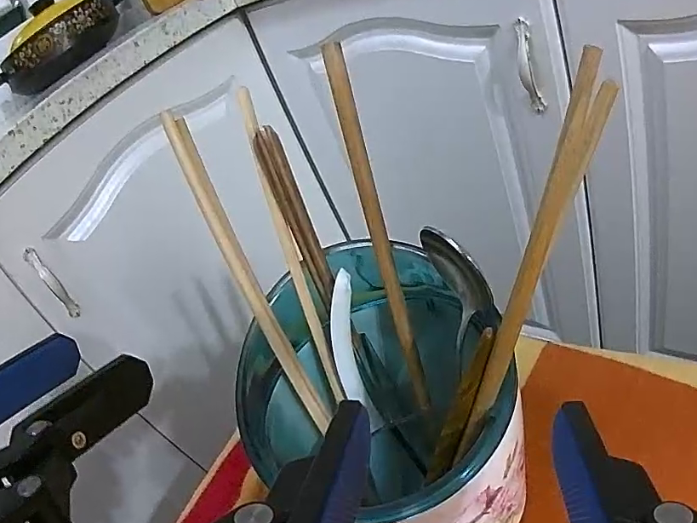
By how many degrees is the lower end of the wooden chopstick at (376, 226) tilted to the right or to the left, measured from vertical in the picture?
15° to the right
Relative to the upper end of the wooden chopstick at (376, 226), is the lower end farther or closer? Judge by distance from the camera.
farther
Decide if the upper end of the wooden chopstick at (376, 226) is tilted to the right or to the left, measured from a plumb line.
to the right
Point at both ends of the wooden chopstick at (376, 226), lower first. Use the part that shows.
(427, 411) and (330, 41)
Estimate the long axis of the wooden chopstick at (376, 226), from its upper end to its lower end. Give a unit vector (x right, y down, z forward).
(0.27, 0.94, 0.20)
